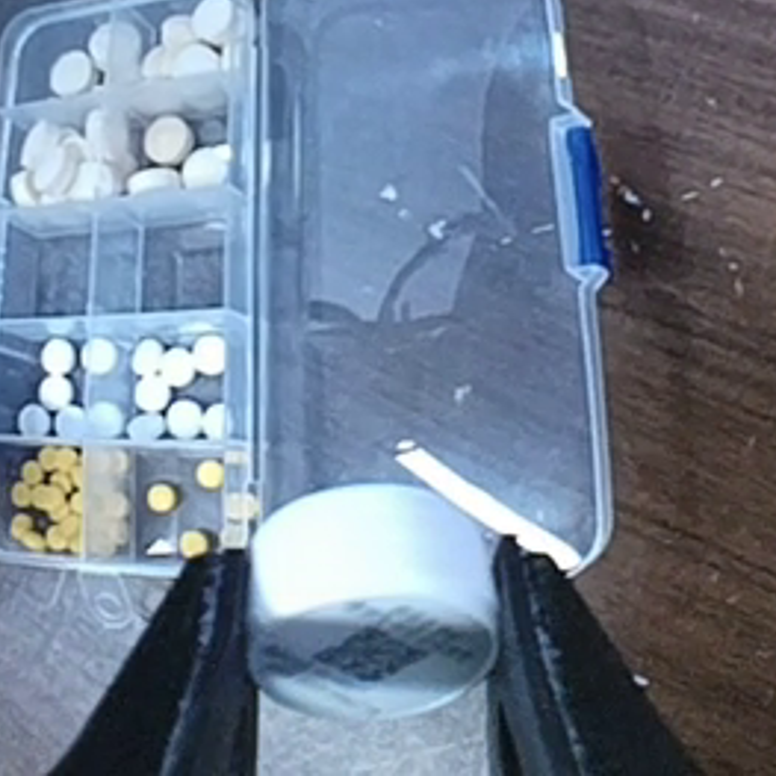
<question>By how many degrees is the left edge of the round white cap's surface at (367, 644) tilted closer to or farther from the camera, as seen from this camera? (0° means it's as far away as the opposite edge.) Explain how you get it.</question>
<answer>Normal (right, down, forward): (0.06, 0.65, -0.76)
Result: 4° closer</answer>
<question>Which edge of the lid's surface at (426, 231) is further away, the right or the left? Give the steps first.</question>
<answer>Normal (right, down, forward): (-0.28, -0.10, -0.95)
Result: left</answer>
